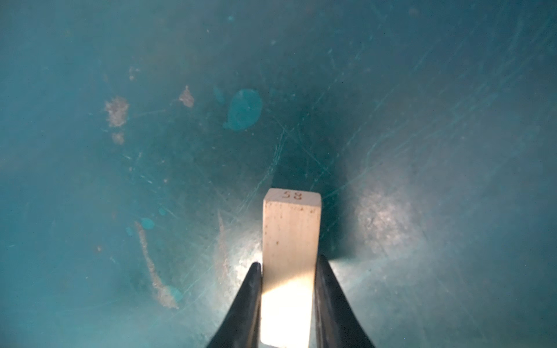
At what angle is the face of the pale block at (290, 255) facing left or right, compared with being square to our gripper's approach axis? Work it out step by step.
Normal (right, down, forward): (-0.13, 0.26, -0.96)
Fingers: (0.00, -0.51, 0.86)
Result: Left by 8°.
